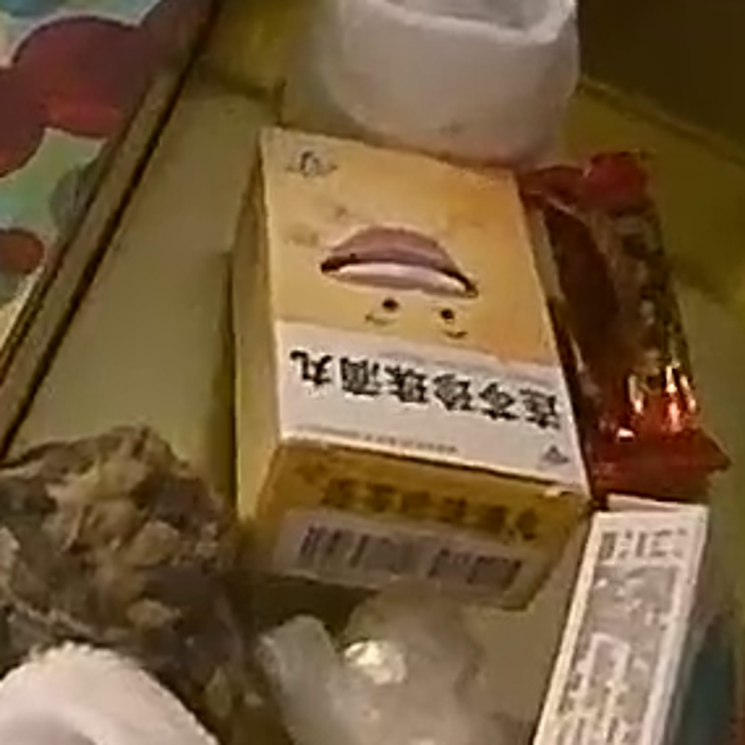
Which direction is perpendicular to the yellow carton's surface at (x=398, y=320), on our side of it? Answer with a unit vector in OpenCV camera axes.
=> (0.28, -0.73, -0.63)
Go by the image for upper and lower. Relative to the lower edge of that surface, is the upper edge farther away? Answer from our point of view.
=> Yep
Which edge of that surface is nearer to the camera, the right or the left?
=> The left edge
